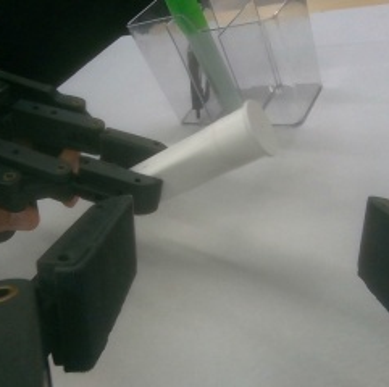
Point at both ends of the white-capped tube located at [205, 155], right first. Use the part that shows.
[270, 123] and [141, 186]
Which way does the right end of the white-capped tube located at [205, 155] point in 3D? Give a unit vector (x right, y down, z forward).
[0.75, -0.31, -0.59]
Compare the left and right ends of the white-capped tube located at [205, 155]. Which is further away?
the left end
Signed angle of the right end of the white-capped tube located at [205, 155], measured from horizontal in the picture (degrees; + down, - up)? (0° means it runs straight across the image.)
-26
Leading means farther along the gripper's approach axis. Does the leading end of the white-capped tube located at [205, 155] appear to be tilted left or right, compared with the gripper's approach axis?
left
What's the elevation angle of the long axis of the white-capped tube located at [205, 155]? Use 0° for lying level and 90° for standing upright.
16°
